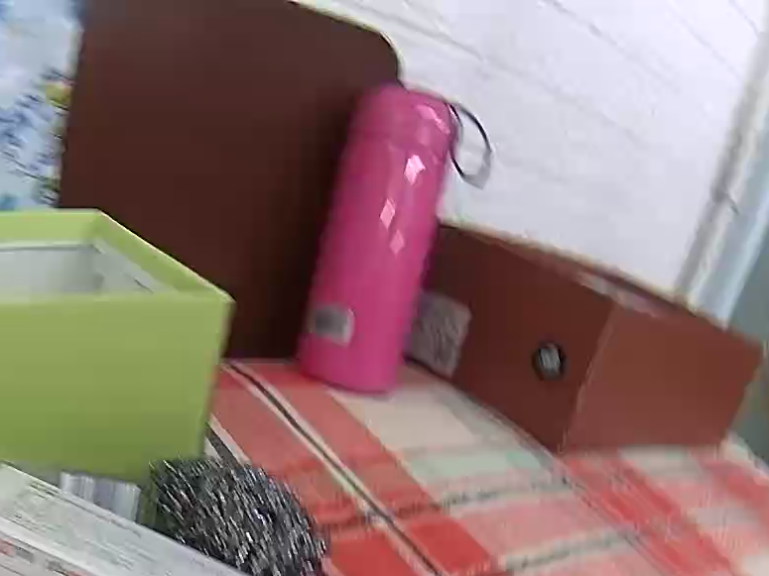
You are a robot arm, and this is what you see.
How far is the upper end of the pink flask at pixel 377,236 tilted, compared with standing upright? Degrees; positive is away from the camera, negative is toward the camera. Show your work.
Ends: upper 410,88; lower 344,387
Axis, lower to upper (right, down, forward): x=0.22, y=-0.98, z=0.03
Up: x=0.29, y=-0.93, z=-0.21
Result: 14

